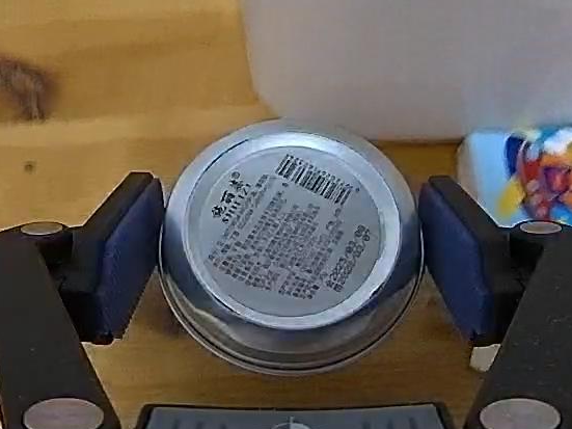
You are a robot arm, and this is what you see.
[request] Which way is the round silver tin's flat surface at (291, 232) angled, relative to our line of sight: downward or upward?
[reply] Upward.
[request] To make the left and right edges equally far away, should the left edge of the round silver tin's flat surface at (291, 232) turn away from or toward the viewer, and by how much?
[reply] 0°.
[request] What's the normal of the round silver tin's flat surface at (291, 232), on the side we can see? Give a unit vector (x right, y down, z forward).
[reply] x=0.00, y=-0.28, z=-0.96
